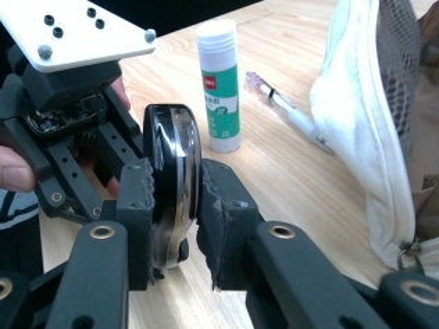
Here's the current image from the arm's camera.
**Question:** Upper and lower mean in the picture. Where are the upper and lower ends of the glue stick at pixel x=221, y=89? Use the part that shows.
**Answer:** x=215, y=20 and x=226, y=152

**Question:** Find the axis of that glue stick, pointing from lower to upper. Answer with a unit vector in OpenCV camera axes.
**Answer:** x=-0.08, y=-0.76, z=-0.65

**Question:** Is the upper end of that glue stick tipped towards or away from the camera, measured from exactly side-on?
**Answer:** Towards

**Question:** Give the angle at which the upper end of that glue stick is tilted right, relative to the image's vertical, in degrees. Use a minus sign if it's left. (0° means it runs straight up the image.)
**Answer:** -5

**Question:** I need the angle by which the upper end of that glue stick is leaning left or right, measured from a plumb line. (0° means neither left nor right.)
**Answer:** Right by 1 degree

